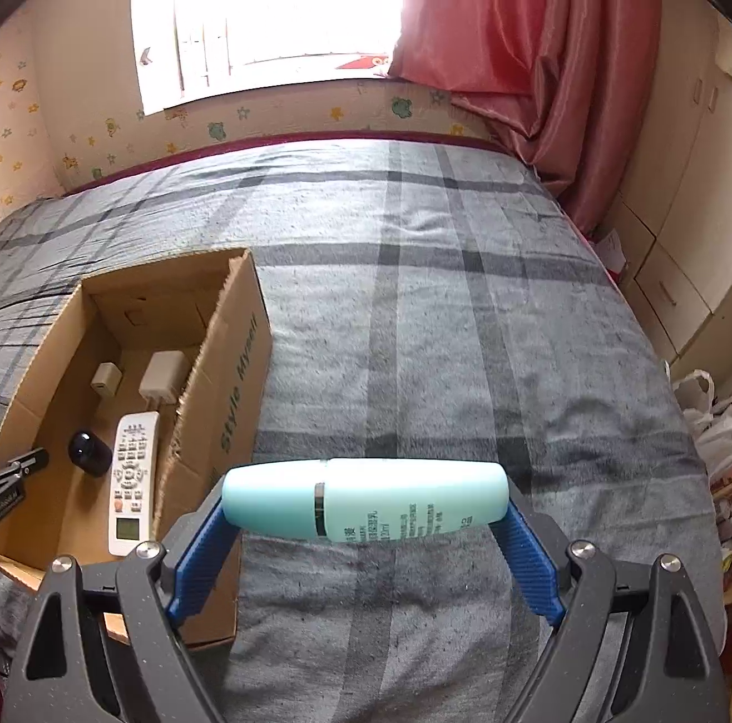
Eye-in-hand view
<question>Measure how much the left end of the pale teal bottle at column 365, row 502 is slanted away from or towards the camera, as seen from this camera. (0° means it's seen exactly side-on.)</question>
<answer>1° towards</answer>
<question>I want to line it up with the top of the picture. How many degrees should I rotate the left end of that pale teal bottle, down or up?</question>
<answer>turn it 1° up</answer>
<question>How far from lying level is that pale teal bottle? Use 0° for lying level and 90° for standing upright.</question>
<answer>1°</answer>
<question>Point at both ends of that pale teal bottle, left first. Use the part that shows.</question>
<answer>column 222, row 498 and column 509, row 491</answer>
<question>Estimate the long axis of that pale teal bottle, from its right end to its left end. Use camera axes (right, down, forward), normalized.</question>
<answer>[-1.00, 0.02, -0.02]</answer>
